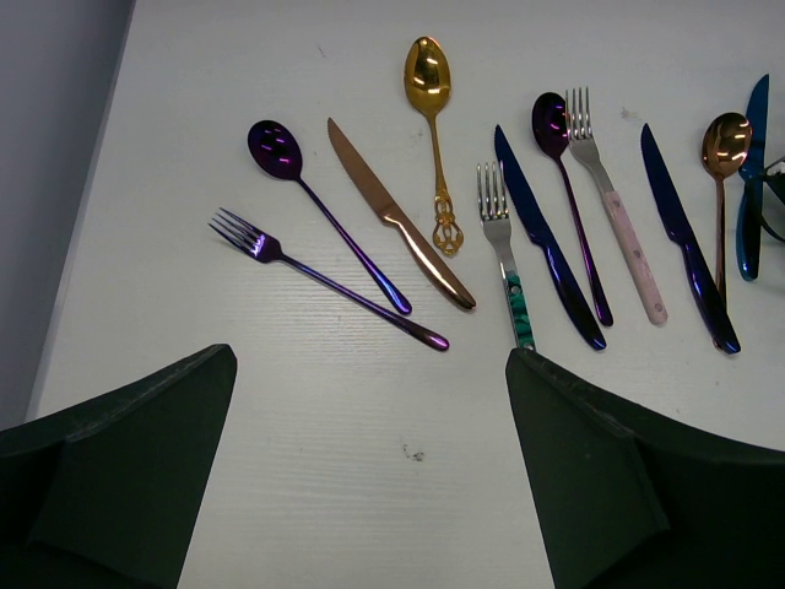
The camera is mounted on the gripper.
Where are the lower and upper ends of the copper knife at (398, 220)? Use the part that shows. (469, 311) and (322, 124)
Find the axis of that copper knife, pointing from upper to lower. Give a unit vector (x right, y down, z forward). (0.57, 0.77, -0.27)
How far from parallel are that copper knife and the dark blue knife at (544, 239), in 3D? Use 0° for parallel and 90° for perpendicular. 16 degrees
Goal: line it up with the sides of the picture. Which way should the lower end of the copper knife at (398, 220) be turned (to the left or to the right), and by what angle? turn it 38 degrees to the left
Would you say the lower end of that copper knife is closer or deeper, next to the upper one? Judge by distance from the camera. closer
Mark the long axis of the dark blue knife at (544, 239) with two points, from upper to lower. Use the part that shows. (490, 129) and (597, 351)
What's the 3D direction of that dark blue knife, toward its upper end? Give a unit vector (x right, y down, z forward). (-0.32, -0.90, 0.31)
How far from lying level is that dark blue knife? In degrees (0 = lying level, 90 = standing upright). 1 degree
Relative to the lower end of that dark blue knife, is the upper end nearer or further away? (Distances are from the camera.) further away
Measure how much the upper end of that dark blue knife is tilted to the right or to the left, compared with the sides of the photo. 26 degrees to the left
